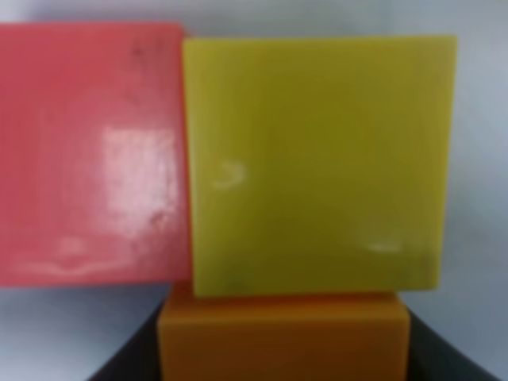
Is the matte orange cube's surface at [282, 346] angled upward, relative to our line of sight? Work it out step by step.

Normal (right, down, forward): (0.02, 0.23, -0.97)
Result: No

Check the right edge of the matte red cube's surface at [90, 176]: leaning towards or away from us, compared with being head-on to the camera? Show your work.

Normal (right, down, forward): (-0.10, 0.14, -0.99)
Result: Towards us

